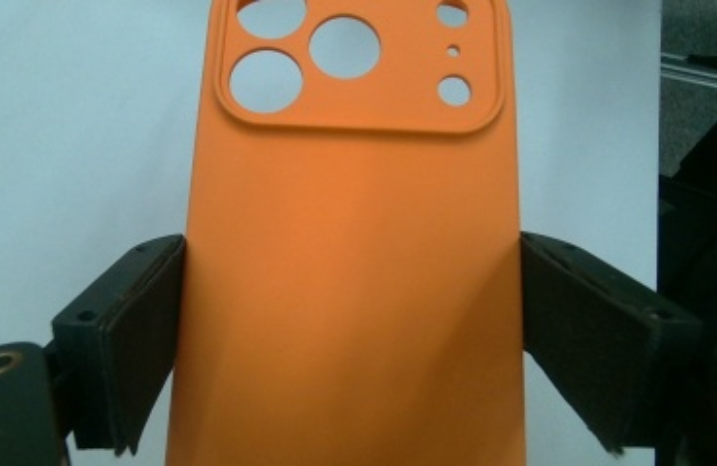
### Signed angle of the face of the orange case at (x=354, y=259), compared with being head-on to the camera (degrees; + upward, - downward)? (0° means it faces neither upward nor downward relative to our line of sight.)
5

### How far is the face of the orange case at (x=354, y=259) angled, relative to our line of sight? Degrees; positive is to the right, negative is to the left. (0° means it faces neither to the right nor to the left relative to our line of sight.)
6

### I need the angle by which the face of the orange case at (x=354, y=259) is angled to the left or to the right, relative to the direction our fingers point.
0°

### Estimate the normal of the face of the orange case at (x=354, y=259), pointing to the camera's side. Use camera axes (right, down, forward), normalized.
x=0.12, y=-0.16, z=-0.98

